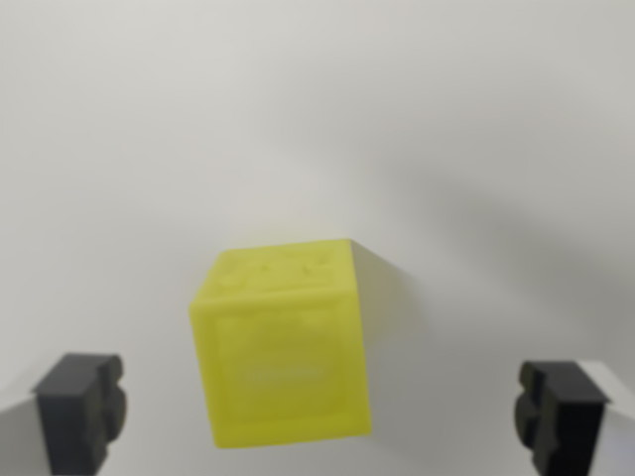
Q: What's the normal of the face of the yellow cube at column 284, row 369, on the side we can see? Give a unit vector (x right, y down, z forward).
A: [-0.05, 0.27, -0.96]
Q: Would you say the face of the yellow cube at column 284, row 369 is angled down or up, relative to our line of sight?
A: down
